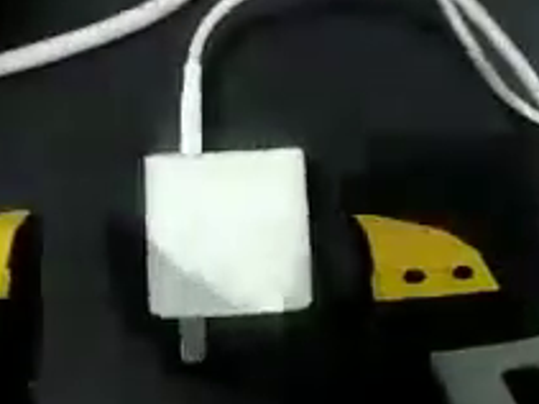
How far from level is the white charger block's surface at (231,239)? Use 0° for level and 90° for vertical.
2 degrees

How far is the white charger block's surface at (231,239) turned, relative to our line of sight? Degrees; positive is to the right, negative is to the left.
4

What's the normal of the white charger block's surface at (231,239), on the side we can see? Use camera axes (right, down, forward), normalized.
[0.14, 0.03, -0.99]

